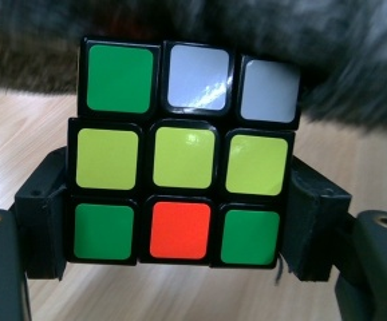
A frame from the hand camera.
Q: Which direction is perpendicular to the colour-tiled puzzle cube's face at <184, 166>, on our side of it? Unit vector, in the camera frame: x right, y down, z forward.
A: (0.18, 0.13, -0.97)
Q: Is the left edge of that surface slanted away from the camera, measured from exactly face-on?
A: no
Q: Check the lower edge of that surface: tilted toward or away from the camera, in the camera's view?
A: away from the camera
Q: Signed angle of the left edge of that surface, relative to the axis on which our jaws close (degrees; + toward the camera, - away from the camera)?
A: 0
